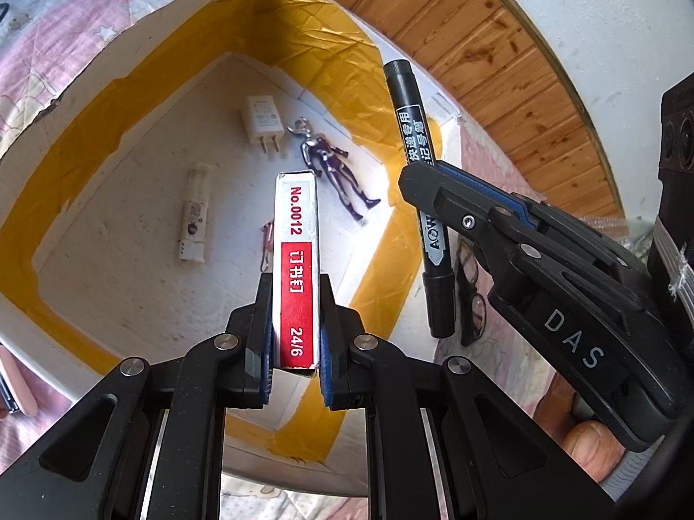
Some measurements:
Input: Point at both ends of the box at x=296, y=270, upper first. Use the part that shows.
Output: x=298, y=170 and x=294, y=370
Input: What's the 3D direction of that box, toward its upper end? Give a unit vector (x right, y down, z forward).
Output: [-0.04, -0.97, 0.25]
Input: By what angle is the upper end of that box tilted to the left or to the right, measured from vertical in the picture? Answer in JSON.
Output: {"direction": "right", "degrees": 1}
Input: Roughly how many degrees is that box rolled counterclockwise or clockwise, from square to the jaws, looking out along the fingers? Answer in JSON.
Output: {"direction": "CW", "degrees": 2}
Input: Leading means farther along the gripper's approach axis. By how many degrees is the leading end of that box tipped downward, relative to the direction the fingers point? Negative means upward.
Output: -49
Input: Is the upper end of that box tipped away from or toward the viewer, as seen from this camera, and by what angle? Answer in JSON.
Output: {"direction": "away", "degrees": 14}
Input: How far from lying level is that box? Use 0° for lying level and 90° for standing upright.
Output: 3°.
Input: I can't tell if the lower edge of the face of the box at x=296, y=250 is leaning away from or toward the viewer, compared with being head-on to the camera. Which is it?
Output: Toward.
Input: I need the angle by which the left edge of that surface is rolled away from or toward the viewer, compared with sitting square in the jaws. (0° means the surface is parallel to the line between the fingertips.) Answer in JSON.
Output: {"direction": "away", "degrees": 4}
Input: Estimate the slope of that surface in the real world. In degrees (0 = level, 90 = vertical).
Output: 28°.
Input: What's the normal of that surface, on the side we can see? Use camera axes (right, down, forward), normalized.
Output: [0.12, -0.27, -0.96]
